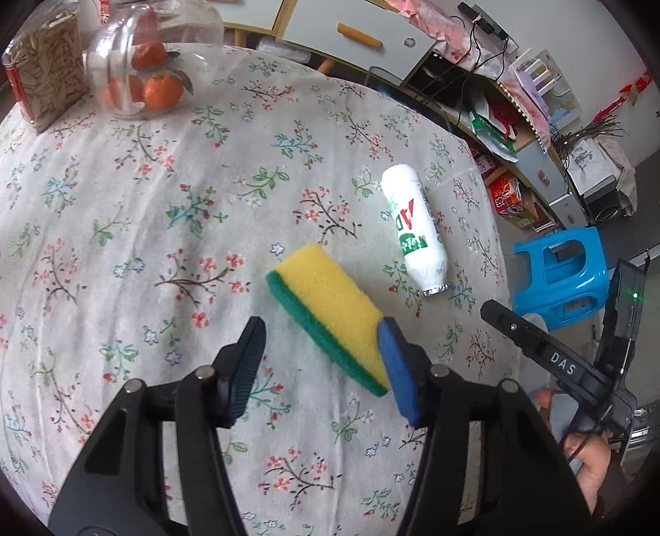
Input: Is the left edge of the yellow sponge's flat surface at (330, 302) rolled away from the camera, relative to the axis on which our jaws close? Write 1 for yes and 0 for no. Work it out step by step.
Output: Normal (right, down, forward): x=0.21, y=-0.32, z=-0.93
Line between the fingertips: x=1.00, y=0.01, z=0.05
Result: 0
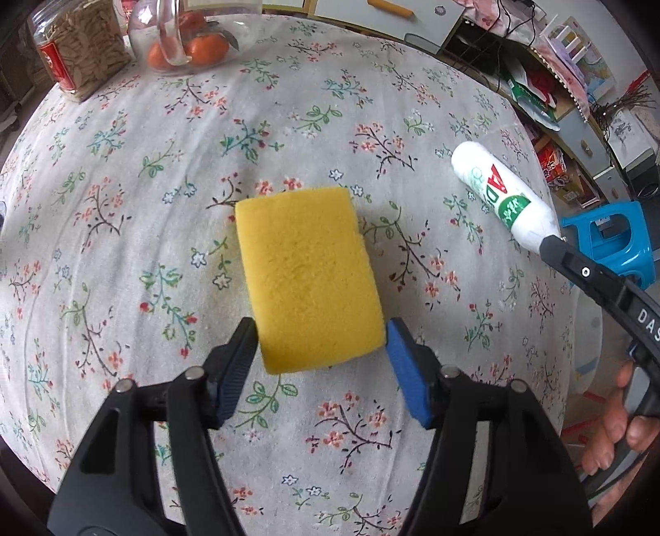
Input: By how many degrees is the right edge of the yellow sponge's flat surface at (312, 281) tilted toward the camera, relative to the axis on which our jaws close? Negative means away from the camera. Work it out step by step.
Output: Normal (right, down, forward): x=0.23, y=-0.20, z=-0.95
Line between the fingertips: x=1.00, y=0.01, z=0.05
Result: -11
